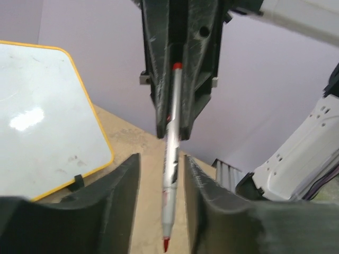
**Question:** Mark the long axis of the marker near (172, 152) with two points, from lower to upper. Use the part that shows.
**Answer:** (165, 252) and (178, 62)

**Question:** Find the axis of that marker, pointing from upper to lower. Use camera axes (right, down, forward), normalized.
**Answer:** [-0.07, 0.93, -0.36]

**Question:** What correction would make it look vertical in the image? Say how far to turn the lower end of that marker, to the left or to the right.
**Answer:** turn it right by 4°

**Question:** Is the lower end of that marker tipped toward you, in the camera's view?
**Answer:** yes

